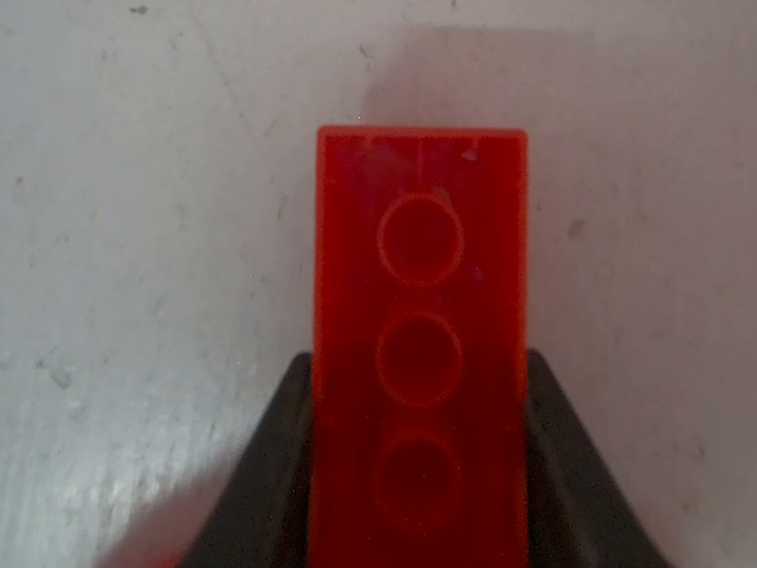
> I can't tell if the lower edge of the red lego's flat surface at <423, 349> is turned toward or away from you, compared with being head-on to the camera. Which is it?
Away from me
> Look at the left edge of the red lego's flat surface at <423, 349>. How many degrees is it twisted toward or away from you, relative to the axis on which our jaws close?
Away from me by 1 degree
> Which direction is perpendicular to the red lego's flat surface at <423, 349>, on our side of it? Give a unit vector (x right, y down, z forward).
(-0.06, 0.23, -0.97)
